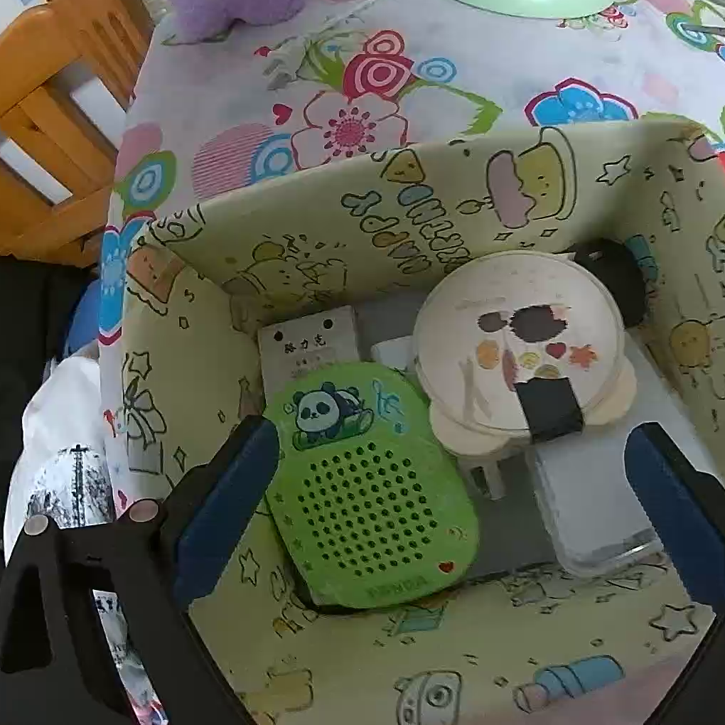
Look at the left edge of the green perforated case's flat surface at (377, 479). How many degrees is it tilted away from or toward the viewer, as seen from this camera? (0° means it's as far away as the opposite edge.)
14 deg away from the viewer
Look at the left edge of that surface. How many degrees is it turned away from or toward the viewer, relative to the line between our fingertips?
5 deg away from the viewer
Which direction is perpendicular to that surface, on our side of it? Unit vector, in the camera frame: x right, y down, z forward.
[-0.27, -0.13, -0.95]
